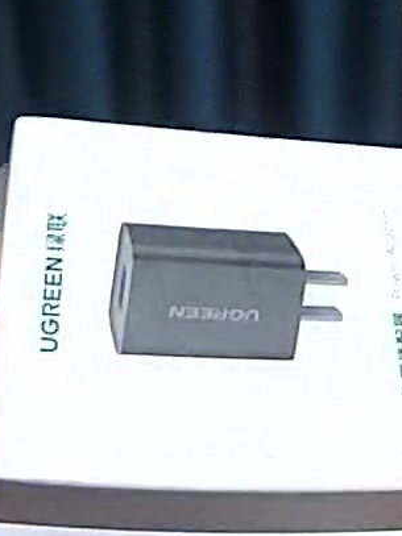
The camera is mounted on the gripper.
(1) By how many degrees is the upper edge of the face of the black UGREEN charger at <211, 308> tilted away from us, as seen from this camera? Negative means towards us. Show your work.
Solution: Normal (right, down, forward): (0.12, 0.26, -0.96)
Result: -18
